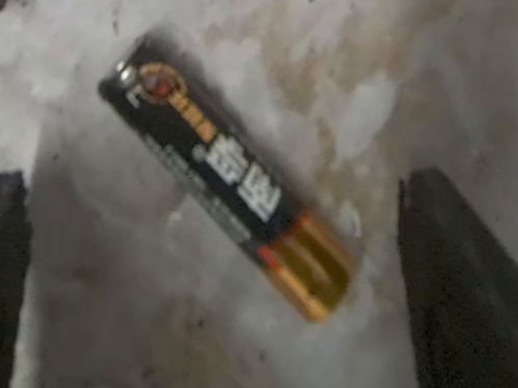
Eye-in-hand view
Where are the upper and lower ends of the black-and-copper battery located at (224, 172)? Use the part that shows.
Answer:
(123, 57) and (339, 304)
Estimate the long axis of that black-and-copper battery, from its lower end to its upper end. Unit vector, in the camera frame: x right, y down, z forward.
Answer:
[-0.67, -0.64, -0.36]
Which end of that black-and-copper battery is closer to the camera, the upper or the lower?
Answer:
Upper.
